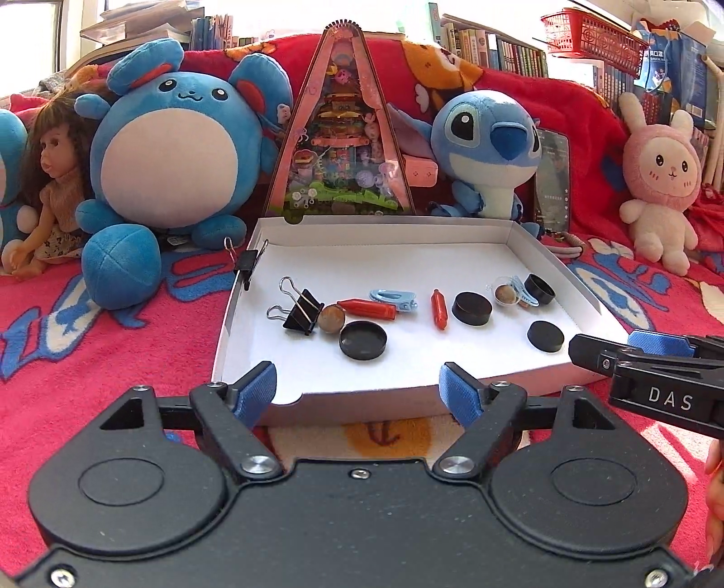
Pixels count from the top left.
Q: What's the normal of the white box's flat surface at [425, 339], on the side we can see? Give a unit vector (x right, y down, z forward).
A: [0.07, -0.80, -0.59]
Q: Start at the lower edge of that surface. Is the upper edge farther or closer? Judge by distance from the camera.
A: farther
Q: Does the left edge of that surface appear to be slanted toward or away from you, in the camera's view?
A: toward
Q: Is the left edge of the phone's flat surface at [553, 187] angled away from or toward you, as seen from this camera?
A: toward
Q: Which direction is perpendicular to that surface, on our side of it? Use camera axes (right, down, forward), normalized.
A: [0.13, 0.23, -0.96]
